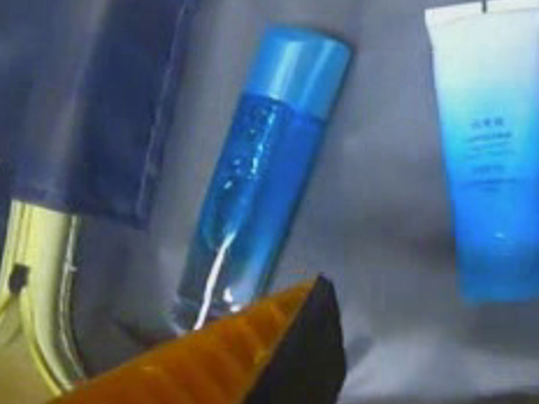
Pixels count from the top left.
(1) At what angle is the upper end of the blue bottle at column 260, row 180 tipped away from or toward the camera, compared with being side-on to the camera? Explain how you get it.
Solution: Ends: upper column 313, row 30; lower column 213, row 331
Axis, lower to upper (right, down, forward): (0.29, -0.94, -0.16)
Result: Toward by 8 degrees
